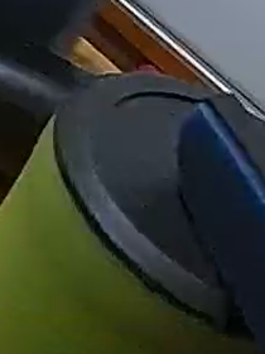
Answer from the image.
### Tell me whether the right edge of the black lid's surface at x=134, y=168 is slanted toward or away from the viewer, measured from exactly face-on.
away from the viewer

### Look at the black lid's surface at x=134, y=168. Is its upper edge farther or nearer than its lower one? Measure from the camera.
farther

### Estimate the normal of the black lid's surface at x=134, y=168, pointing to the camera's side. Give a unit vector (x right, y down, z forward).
x=0.54, y=-0.66, z=-0.52

